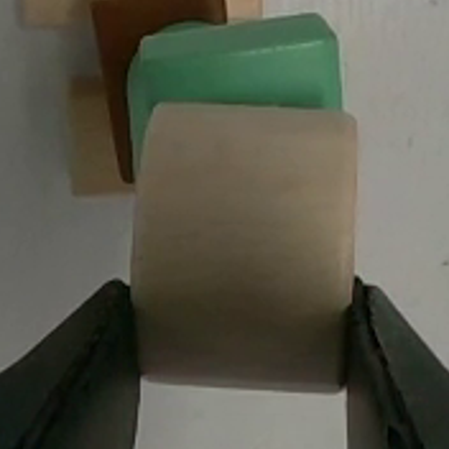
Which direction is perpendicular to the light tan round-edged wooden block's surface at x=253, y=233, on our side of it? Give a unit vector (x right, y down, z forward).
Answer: [0.04, -0.08, -1.00]
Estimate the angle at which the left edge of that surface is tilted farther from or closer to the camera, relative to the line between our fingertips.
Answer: closer by 6°
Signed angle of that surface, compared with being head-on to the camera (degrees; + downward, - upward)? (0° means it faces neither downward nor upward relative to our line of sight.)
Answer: -4
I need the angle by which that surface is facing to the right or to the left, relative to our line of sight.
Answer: right by 4°
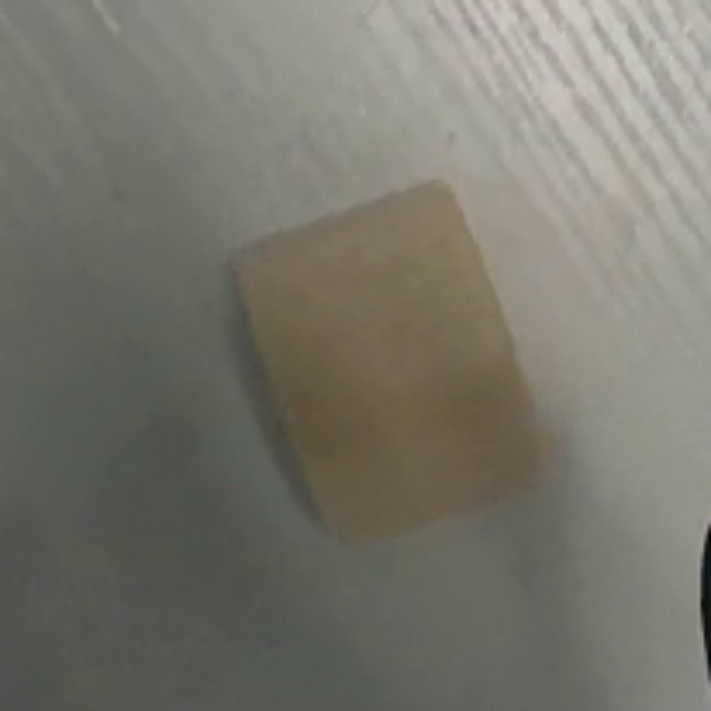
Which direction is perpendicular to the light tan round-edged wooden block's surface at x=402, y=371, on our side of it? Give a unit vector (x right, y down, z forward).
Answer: [0.03, 0.21, -0.98]
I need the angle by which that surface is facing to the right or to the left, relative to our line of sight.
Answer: right by 4°
